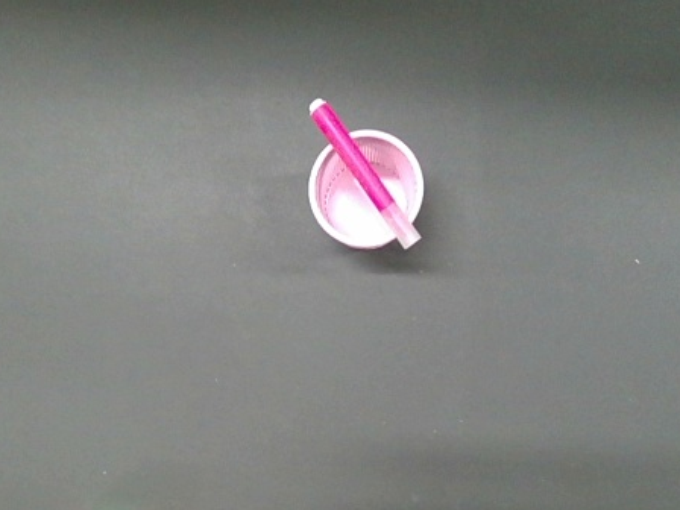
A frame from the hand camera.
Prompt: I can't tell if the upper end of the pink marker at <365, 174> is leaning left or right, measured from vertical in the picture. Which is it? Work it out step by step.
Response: Ends: upper <314, 101>; lower <413, 244>
Result: left

